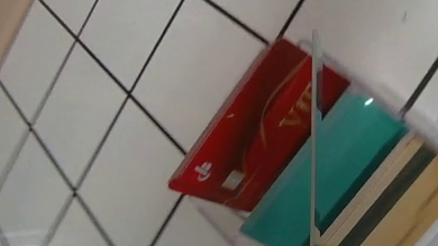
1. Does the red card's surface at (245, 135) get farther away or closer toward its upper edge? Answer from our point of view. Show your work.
Normal (right, down, forward): x=0.18, y=0.52, z=-0.84
Result: closer
